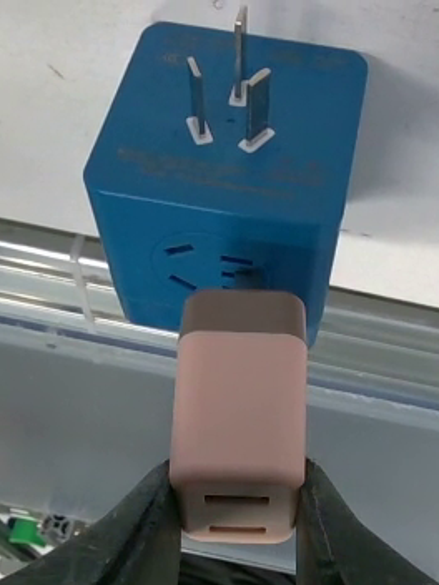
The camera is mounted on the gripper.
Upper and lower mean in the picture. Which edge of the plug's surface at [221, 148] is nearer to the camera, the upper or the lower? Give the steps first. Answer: Normal (right, down, forward): (0.00, -0.55, -0.84)
Result: the lower edge
